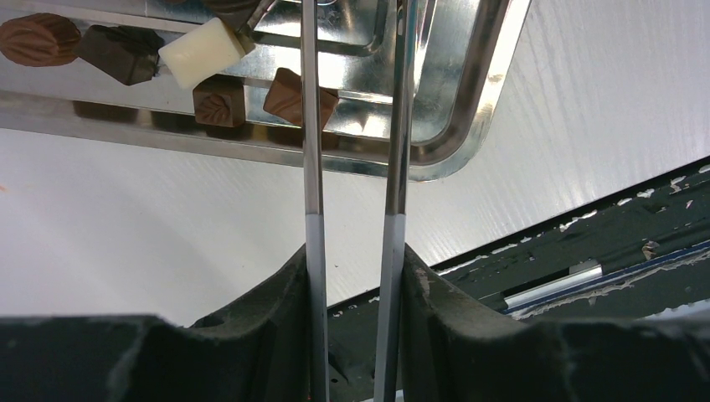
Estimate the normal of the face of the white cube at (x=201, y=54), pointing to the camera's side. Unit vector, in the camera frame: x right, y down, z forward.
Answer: x=-0.05, y=0.50, z=-0.87
